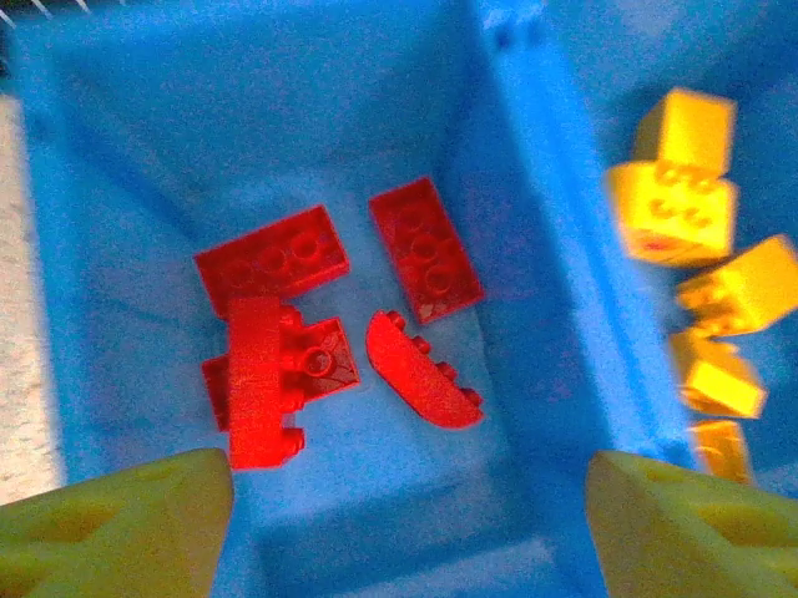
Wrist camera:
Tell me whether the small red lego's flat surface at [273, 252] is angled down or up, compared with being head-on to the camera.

Up.

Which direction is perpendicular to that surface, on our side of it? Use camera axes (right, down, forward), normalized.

x=0.12, y=-0.07, z=-0.99

